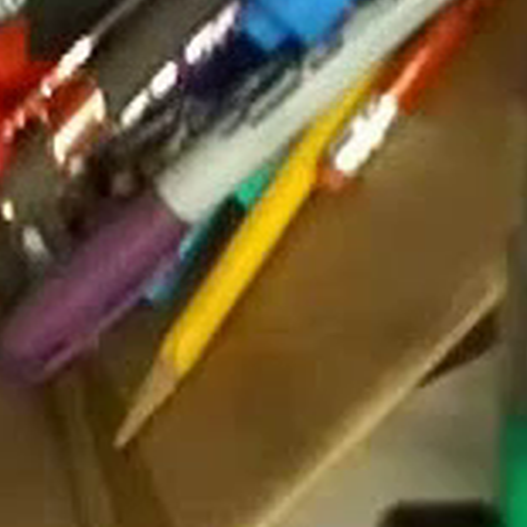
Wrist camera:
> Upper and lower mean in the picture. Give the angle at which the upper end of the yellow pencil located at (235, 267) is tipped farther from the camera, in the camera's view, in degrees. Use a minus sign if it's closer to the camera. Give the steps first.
Ends: upper (352, 87); lower (119, 445)
Axis, lower to upper (right, down, forward): x=0.54, y=-0.83, z=-0.09
Result: -6
